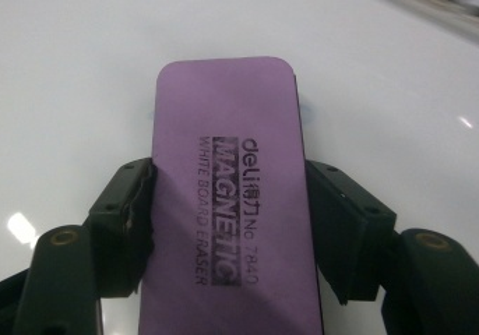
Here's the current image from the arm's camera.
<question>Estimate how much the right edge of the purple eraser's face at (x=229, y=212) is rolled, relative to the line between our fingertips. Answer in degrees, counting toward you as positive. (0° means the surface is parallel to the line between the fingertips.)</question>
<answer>7</answer>
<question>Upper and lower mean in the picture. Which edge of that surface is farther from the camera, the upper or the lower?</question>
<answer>upper</answer>
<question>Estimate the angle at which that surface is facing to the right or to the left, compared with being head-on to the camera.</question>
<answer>0 degrees</answer>
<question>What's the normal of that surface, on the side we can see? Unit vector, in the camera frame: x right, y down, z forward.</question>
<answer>[0.02, -0.33, -0.95]</answer>
